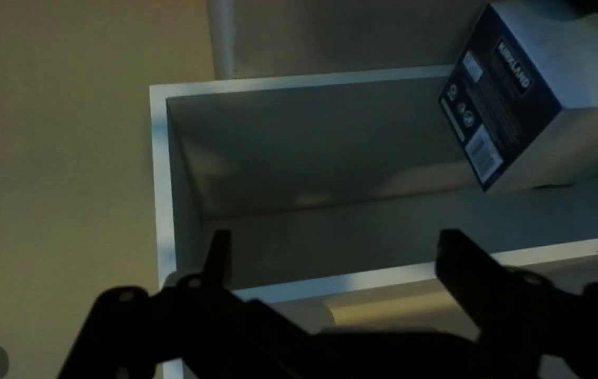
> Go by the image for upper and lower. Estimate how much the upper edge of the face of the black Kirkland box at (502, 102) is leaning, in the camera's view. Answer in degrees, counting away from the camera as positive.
-7
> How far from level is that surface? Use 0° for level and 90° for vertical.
90 deg
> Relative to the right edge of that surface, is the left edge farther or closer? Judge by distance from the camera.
farther
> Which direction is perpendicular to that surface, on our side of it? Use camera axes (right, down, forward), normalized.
[-0.98, 0.14, -0.15]
